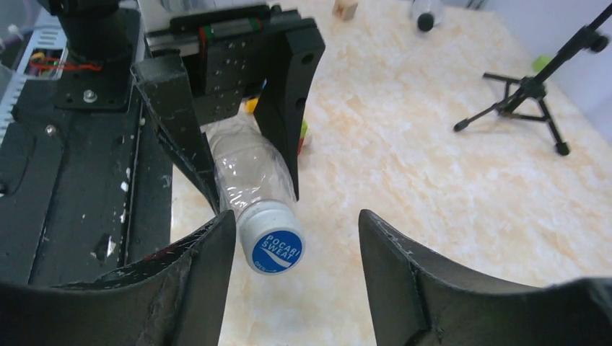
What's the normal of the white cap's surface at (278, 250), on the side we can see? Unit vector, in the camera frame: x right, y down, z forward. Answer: [0.35, 0.37, -0.86]
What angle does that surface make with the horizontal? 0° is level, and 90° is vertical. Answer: 56 degrees
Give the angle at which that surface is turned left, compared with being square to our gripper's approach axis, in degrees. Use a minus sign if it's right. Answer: -22
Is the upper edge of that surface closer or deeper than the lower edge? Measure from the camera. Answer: closer
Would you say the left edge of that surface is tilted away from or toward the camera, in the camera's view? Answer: toward
